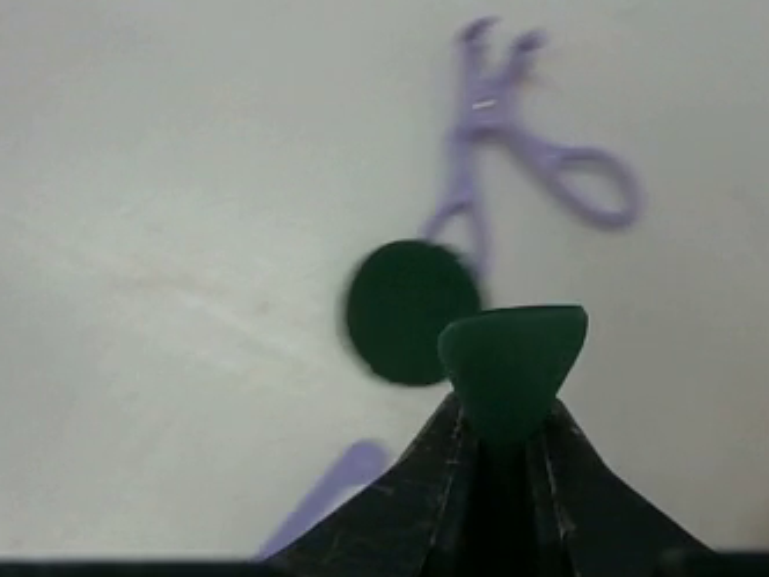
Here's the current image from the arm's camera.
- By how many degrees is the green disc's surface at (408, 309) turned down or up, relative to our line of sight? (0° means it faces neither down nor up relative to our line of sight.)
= up by 3°
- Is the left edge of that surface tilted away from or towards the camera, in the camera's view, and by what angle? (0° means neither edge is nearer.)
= towards by 4°
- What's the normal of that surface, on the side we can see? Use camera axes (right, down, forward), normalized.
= [0.04, -0.08, -1.00]
